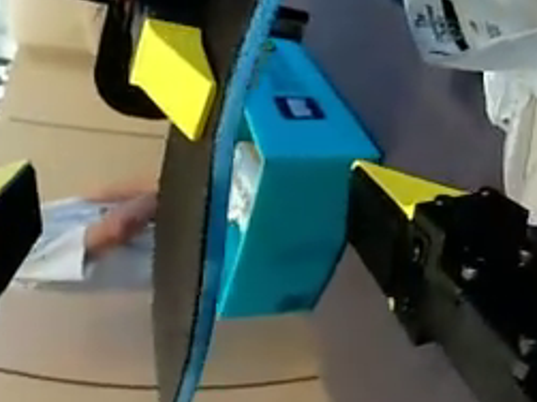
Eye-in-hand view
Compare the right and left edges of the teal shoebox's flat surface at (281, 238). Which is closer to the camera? Left
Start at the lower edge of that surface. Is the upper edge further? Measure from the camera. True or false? False
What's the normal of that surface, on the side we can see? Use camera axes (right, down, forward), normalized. (0.26, 0.66, -0.71)
